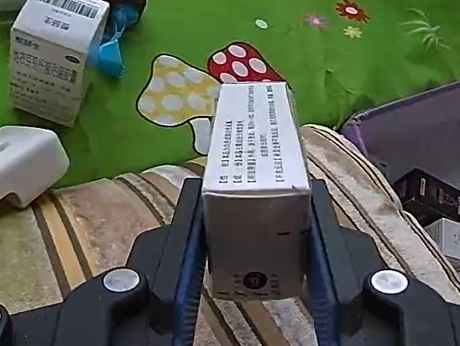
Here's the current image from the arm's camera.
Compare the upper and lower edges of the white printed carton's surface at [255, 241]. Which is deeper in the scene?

The lower edge.

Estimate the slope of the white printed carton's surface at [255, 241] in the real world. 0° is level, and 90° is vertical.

54°.

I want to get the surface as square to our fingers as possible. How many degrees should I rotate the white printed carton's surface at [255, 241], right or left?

Turn it 1° right.

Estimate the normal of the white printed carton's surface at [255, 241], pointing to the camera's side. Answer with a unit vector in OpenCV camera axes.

(-0.04, 0.39, -0.92)

